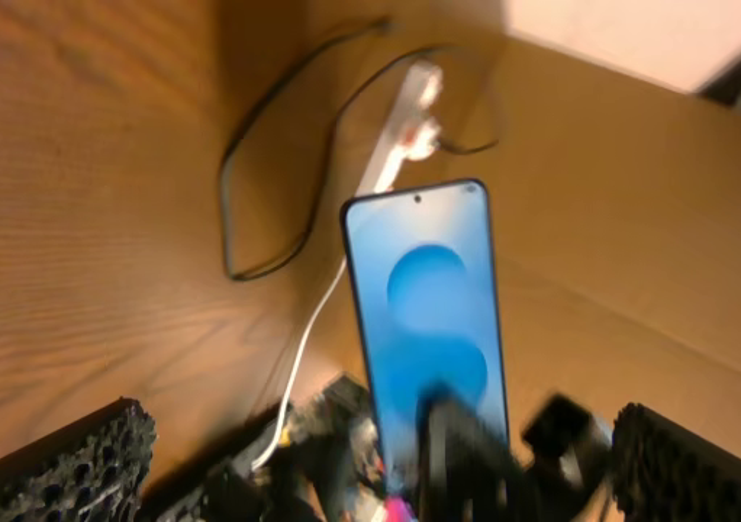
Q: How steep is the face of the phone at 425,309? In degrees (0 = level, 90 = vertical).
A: 60°
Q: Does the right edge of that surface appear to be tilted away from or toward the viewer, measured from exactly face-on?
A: Away
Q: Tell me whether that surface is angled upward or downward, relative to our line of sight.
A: Down
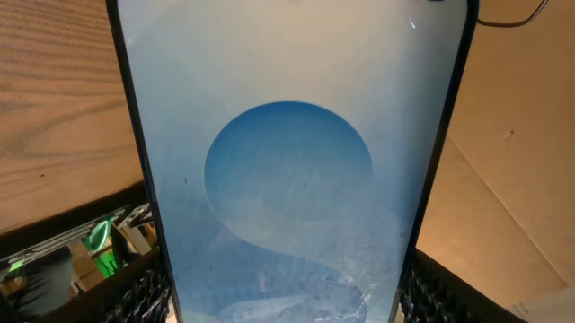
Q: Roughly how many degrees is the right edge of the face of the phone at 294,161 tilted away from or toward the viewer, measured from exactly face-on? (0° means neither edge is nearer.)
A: Away by 3°
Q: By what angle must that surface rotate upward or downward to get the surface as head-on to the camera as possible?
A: Turn it up by 22°
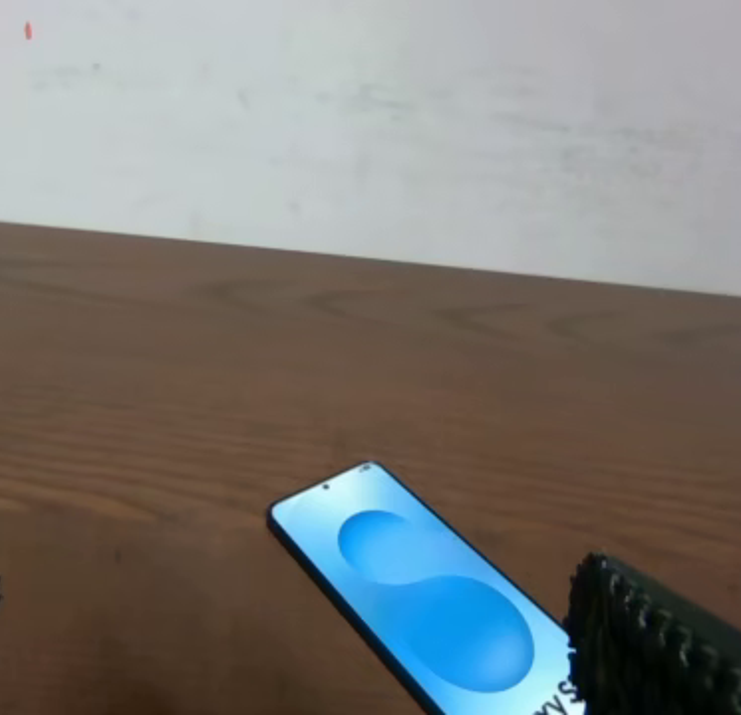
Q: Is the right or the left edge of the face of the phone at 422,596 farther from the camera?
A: Right
